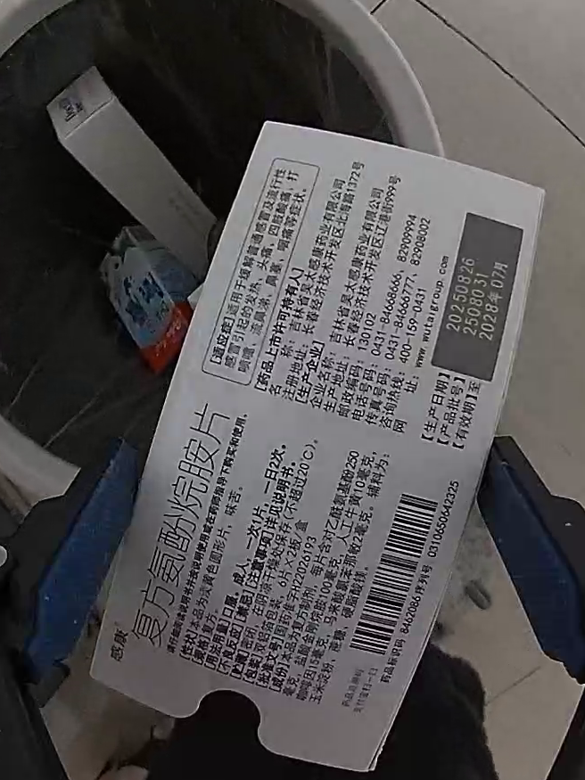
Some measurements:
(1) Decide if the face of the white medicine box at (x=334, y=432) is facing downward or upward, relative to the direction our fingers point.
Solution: upward
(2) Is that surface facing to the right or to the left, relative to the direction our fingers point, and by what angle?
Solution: to the left by 6 degrees
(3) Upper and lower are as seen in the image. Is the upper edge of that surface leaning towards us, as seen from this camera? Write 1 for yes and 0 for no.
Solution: 1
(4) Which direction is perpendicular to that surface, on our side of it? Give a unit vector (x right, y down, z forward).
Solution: (-0.11, 0.07, -0.99)
